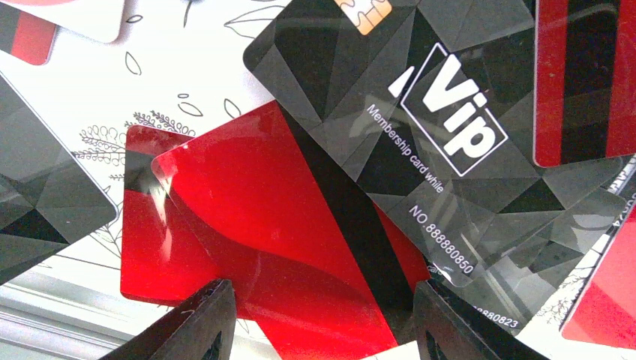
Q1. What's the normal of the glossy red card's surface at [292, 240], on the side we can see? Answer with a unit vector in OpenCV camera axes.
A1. (-0.01, 0.36, -0.93)

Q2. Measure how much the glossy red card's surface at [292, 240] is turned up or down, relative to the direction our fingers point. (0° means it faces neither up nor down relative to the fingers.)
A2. up by 4 degrees

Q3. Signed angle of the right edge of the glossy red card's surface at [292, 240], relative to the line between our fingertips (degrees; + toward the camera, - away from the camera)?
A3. 0

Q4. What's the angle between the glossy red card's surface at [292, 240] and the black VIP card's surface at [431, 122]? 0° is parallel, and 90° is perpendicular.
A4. 5 degrees

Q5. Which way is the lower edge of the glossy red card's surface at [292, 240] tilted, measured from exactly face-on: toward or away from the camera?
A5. away

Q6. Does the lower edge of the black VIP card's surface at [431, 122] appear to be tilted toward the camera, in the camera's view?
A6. nope

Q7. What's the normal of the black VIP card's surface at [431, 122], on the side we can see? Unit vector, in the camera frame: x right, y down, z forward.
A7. (0.04, 0.31, -0.95)

